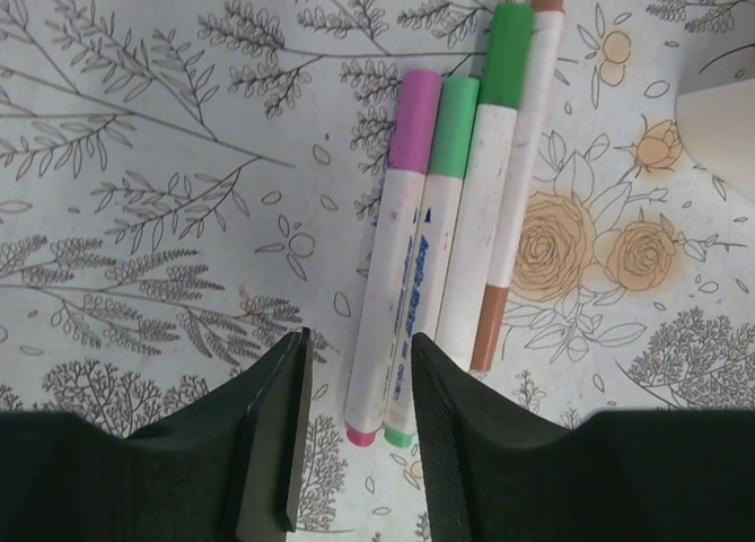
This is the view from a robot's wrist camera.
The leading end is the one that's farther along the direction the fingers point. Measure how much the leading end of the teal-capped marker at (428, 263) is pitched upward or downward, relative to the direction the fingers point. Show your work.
Ends: upper (468, 76); lower (388, 444)
Axis, lower to upper (right, down, forward): [0.19, -0.97, -0.17]
Fingers: [-0.01, -0.76, 0.65]
Result: 51° up
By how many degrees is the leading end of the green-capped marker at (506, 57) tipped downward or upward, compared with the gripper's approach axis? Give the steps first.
Ends: upper (516, 4); lower (498, 106)
Axis, lower to upper (right, down, forward): [0.15, -0.98, -0.14]
Fingers: [-0.01, -0.76, 0.65]
Result: 49° up
